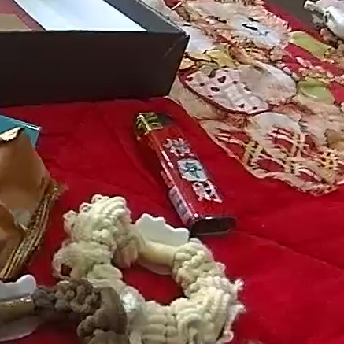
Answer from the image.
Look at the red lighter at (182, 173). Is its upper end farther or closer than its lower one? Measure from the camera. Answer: Farther.
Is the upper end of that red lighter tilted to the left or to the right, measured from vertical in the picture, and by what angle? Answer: Left by 28°.
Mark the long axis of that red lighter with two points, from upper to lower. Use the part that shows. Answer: (146, 109) and (216, 239)
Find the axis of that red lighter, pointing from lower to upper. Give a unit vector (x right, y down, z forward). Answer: [-0.34, -0.63, 0.70]
